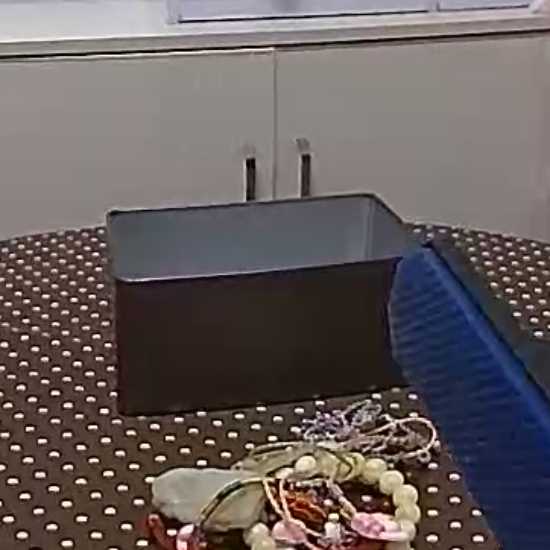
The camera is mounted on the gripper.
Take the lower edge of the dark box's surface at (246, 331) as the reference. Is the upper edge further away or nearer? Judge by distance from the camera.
nearer
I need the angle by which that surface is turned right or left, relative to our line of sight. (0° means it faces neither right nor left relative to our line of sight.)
right by 13°
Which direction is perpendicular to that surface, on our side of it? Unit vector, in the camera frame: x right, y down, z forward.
x=0.23, y=0.38, z=-0.90
